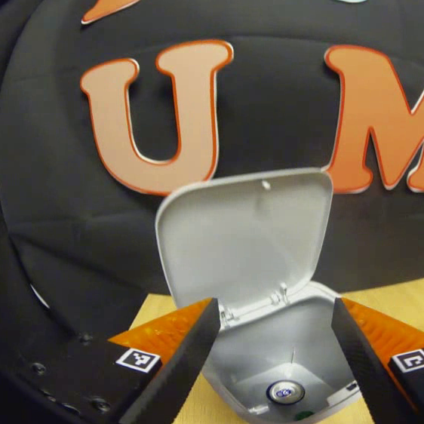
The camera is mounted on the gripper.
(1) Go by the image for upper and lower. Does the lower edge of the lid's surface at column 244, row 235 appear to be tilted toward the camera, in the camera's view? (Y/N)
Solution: N
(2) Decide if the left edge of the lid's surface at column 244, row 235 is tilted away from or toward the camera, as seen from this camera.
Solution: Toward.
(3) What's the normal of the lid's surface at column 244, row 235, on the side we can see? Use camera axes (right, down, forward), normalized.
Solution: x=0.39, y=0.42, z=-0.82
